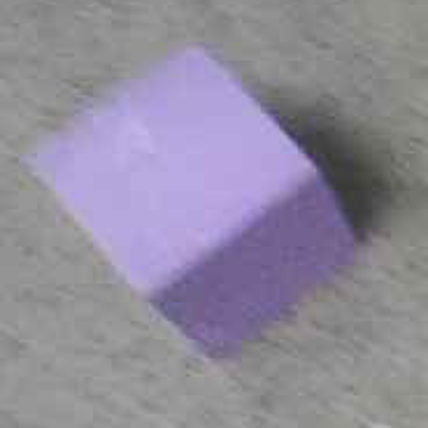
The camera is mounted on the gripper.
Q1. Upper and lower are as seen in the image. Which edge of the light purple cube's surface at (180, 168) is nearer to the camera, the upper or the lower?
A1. the lower edge

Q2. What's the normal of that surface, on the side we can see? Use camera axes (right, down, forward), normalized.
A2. (-0.30, -0.41, -0.86)

